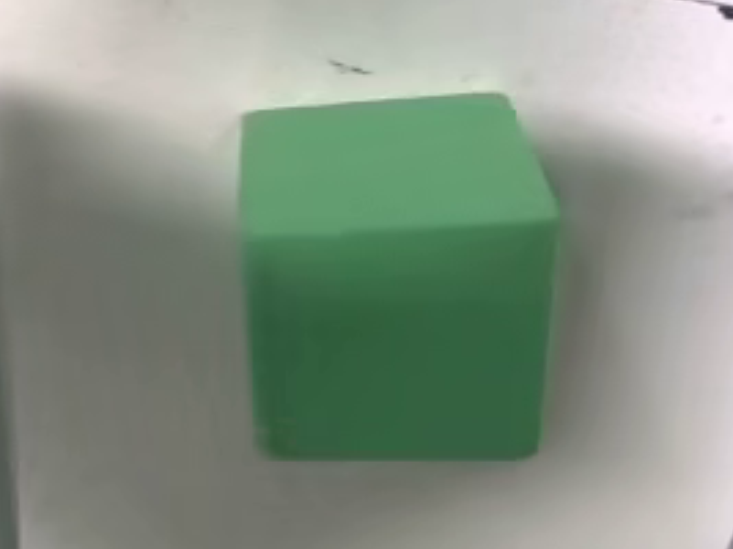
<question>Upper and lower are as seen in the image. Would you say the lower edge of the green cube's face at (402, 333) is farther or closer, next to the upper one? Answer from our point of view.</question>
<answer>Farther.</answer>
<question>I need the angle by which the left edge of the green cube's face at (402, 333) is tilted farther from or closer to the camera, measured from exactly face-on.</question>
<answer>6 degrees closer to the camera.</answer>
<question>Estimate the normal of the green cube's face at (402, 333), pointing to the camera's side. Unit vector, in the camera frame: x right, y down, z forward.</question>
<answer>x=0.07, y=0.52, z=-0.85</answer>
